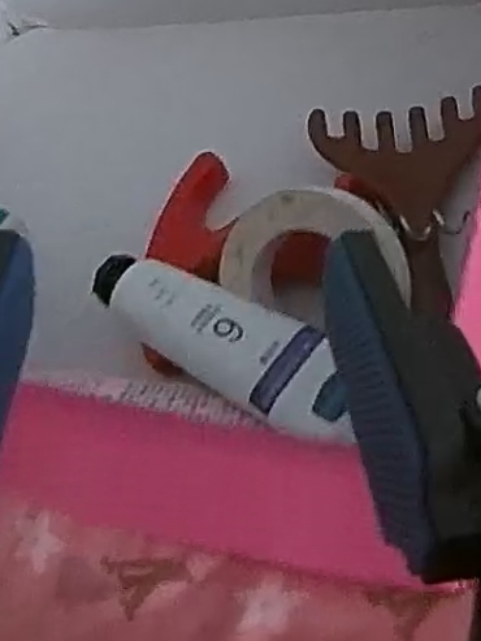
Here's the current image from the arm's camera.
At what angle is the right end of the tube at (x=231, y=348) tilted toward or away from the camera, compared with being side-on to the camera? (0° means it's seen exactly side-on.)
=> Toward by 34 degrees.
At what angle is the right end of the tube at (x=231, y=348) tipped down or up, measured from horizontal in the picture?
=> Down by 32 degrees.
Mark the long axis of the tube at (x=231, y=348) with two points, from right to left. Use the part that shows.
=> (x=362, y=427) and (x=102, y=265)
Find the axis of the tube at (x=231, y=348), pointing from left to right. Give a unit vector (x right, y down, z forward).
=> [0.71, 0.43, -0.55]
